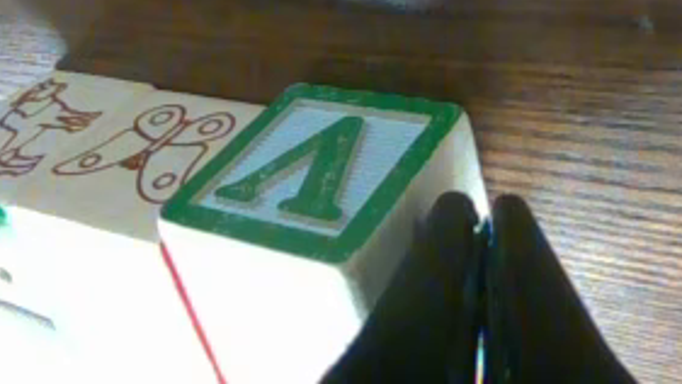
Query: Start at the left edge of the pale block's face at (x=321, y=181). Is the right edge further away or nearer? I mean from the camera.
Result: nearer
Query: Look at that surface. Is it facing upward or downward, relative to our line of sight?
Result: upward
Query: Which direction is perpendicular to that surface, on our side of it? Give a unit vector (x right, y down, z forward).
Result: (-0.22, -0.75, -0.62)
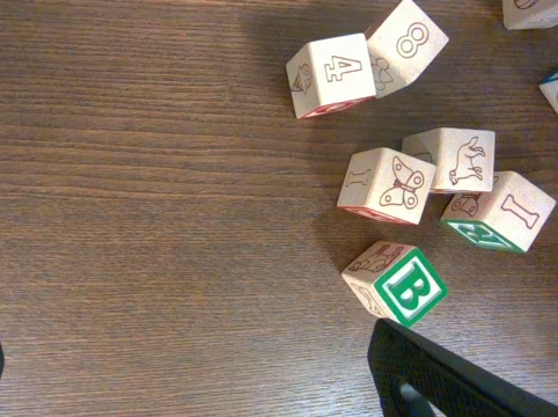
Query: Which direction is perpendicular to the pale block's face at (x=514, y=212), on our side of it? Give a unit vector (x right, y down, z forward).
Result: (0.30, 0.01, -0.95)
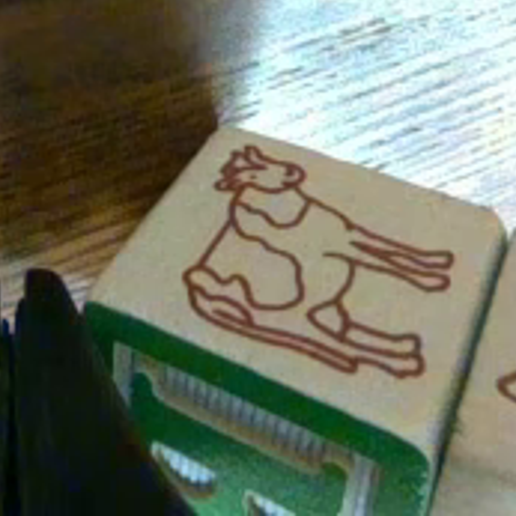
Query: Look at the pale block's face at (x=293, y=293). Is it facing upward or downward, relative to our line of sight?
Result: upward
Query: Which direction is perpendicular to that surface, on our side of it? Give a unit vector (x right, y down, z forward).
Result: (0.16, -0.70, -0.69)
